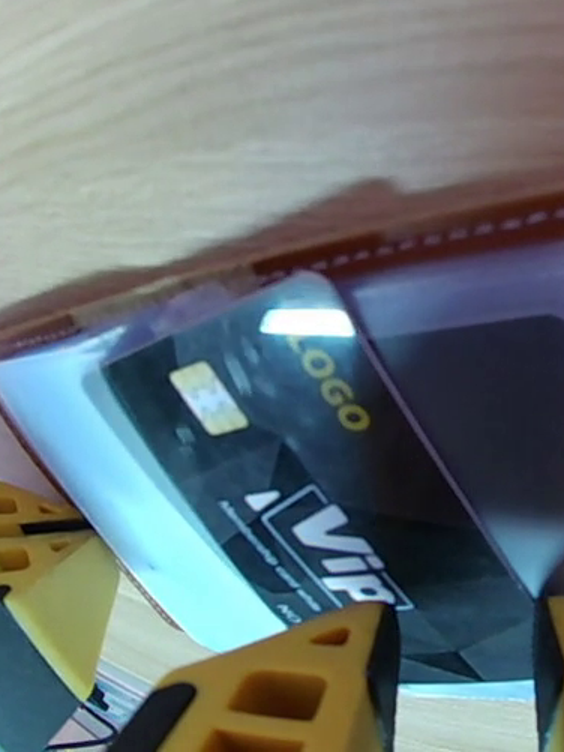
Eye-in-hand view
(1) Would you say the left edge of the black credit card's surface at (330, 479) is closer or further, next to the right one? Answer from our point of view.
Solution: further
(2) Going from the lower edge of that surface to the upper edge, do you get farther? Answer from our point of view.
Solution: no
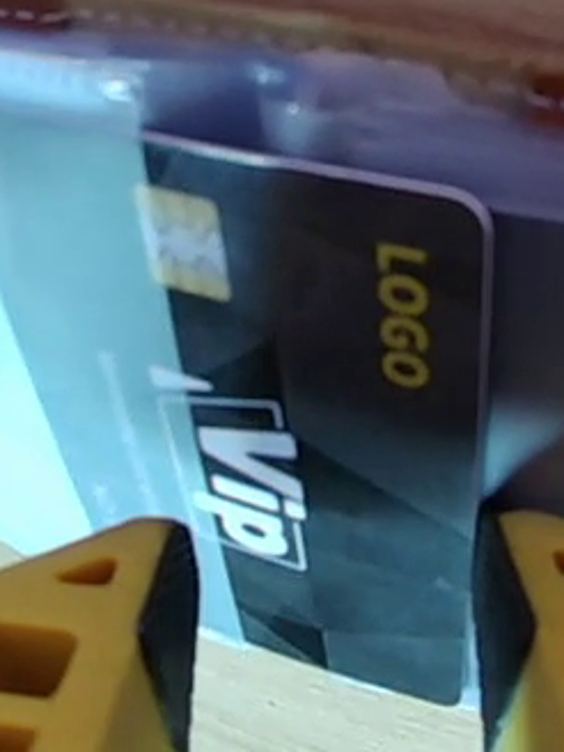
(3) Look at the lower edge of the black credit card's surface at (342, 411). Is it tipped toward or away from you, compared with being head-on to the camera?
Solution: away from me
